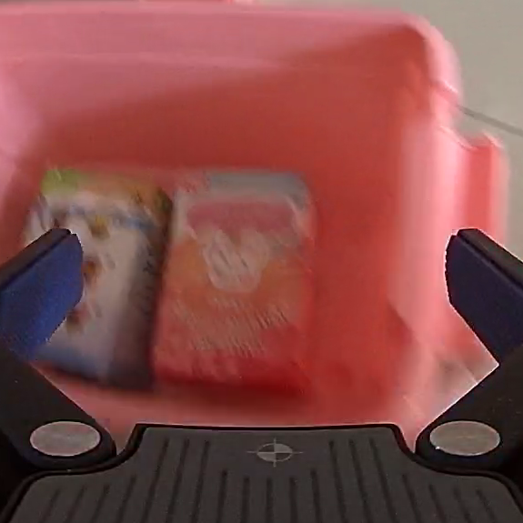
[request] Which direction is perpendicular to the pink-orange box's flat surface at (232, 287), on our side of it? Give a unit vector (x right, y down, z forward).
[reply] (-0.16, -0.31, -0.94)
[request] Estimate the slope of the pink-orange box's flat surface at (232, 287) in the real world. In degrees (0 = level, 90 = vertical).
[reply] 3°.
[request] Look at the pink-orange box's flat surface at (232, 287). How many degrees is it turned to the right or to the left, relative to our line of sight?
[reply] Left by 12°.
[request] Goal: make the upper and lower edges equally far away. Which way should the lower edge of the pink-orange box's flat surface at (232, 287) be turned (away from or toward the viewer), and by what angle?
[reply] Turn it away from the viewer by 16°.
